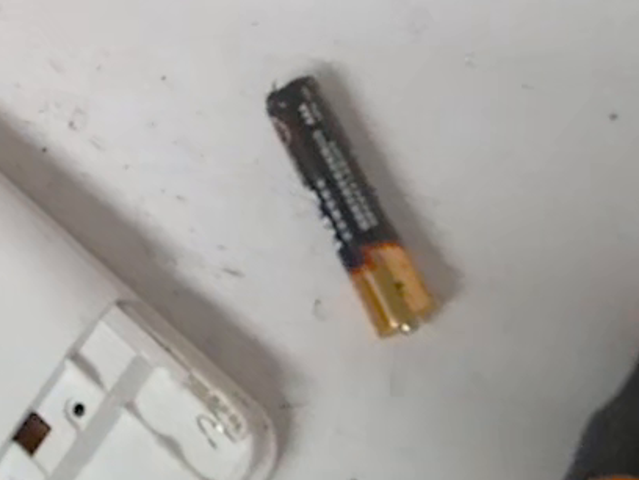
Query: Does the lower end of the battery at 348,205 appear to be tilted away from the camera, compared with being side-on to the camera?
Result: No.
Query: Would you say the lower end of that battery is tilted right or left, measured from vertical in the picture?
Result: Right.
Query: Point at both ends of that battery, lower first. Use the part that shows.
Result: 413,329 and 284,82
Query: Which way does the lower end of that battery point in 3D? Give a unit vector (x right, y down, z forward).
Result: x=0.46, y=0.86, z=-0.22
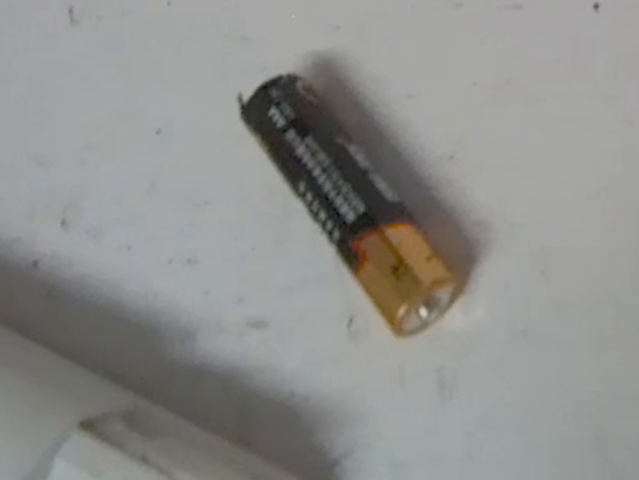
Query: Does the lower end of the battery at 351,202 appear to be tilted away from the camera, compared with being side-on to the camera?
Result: No.
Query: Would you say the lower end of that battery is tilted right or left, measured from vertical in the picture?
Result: Right.
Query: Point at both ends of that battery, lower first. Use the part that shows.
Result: 436,318 and 263,83
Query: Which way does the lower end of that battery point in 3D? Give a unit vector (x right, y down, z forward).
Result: x=0.51, y=0.71, z=-0.49
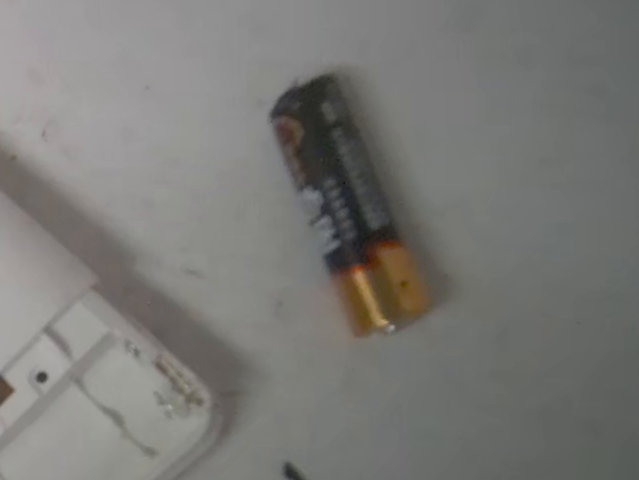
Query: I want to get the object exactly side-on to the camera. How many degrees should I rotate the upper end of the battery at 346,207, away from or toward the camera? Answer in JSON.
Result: {"turn": "toward", "degrees": 13}
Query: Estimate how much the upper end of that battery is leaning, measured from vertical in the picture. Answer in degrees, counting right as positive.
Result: -22
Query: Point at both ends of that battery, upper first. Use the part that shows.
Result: 297,84 and 395,329
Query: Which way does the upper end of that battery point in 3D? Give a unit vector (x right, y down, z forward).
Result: x=-0.38, y=-0.90, z=0.20
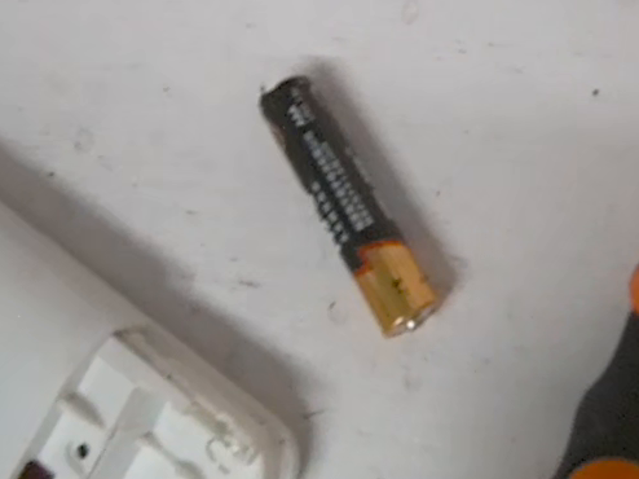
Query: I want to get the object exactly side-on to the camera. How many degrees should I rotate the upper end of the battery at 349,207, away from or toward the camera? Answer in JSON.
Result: {"turn": "toward", "degrees": 19}
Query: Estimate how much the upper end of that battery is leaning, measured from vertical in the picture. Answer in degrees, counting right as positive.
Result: -31
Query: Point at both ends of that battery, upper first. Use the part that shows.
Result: 277,85 and 418,325
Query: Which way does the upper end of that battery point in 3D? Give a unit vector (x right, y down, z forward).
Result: x=-0.49, y=-0.82, z=0.30
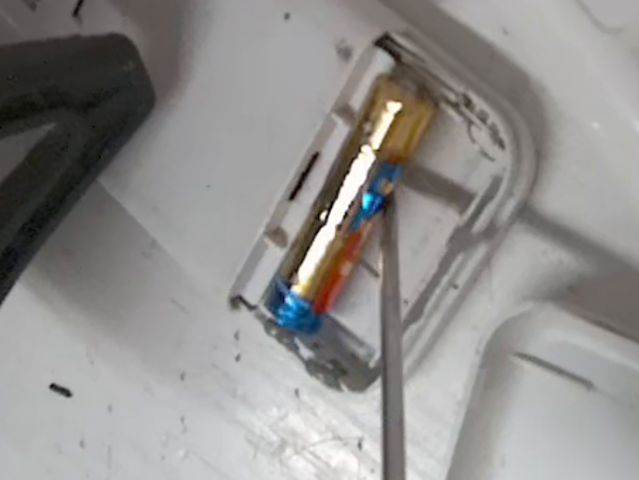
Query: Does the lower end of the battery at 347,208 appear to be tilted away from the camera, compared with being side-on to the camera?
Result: Yes.
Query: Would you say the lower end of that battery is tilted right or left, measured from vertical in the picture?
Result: Left.
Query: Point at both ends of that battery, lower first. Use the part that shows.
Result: 284,331 and 411,84
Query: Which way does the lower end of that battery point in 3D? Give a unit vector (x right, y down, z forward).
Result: x=-0.46, y=0.84, z=0.28
